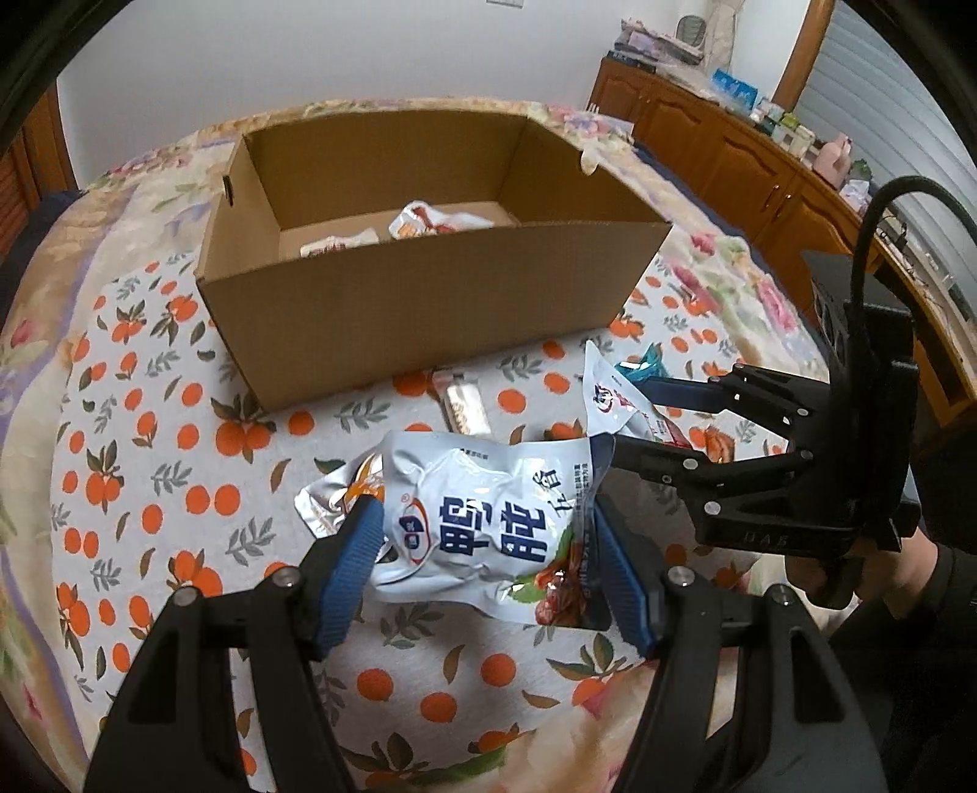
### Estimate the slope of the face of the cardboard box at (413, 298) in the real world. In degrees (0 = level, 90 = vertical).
87 deg.

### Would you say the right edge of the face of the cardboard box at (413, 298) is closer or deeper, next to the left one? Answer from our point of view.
Deeper.

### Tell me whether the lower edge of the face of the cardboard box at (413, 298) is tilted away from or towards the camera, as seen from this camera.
Away from the camera.

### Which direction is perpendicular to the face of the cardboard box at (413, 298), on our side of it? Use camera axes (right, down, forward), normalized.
(0.40, 0.83, -0.38)

